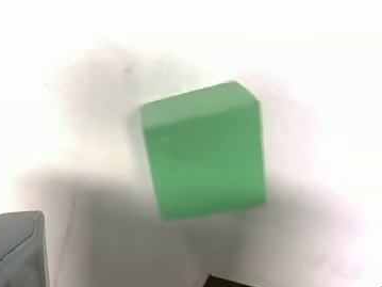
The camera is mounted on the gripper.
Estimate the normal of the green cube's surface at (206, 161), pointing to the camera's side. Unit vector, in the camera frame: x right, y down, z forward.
(0.11, 0.31, -0.95)
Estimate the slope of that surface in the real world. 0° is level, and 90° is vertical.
1°
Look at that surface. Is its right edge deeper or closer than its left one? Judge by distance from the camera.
Deeper
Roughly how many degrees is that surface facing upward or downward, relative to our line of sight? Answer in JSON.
{"direction": "down", "degrees": 20}
